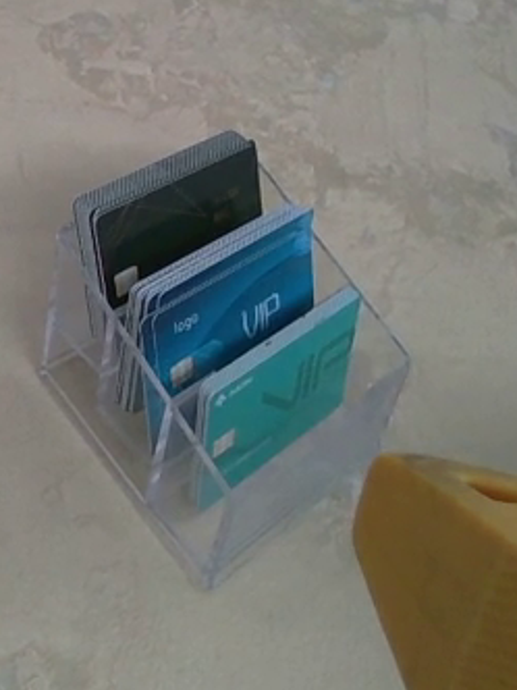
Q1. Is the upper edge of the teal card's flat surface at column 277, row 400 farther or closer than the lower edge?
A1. closer

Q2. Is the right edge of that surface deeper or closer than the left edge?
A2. deeper

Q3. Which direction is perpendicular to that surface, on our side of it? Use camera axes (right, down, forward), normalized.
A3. x=0.79, y=0.42, z=-0.44

